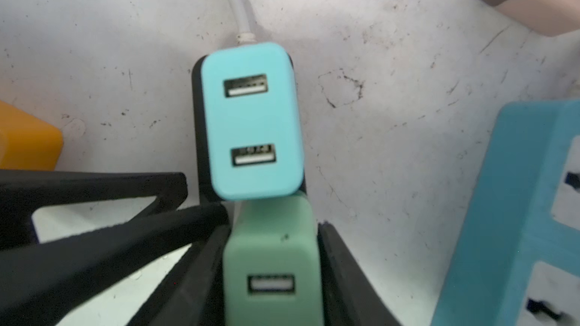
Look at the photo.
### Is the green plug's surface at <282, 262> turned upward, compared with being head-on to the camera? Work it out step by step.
Normal (right, down, forward): [0.00, 0.19, -0.98]
Result: No.

